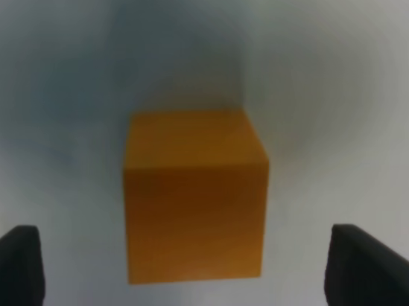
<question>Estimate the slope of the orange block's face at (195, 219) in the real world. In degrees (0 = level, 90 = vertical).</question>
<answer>2 degrees</answer>
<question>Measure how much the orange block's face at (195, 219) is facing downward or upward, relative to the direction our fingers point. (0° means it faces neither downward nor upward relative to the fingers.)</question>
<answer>down by 1 degree</answer>
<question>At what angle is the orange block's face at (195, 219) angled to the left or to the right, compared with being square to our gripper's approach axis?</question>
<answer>right by 4 degrees</answer>
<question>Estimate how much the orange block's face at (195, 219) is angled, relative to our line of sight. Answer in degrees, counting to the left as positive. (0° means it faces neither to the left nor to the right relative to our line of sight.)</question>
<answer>-8</answer>
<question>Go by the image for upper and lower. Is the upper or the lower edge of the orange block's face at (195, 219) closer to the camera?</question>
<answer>upper</answer>
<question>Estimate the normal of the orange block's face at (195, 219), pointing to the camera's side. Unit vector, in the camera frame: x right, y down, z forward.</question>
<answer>x=0.13, y=0.45, z=-0.88</answer>
